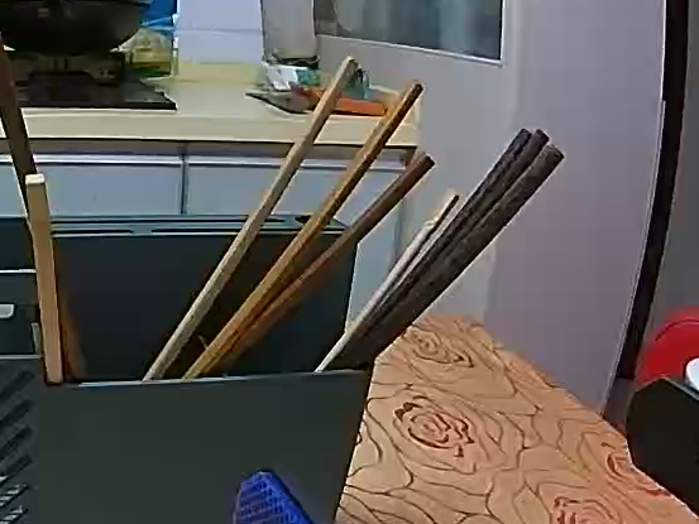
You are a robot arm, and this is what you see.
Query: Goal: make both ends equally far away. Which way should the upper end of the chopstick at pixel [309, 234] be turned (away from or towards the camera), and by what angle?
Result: turn it 1 degree away from the camera
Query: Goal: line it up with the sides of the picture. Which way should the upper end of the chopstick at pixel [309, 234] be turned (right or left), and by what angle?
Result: turn it 37 degrees left
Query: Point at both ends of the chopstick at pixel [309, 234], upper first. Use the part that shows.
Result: [417, 81] and [192, 380]
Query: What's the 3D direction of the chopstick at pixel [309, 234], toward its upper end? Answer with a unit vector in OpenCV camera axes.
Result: (0.63, -0.78, -0.02)
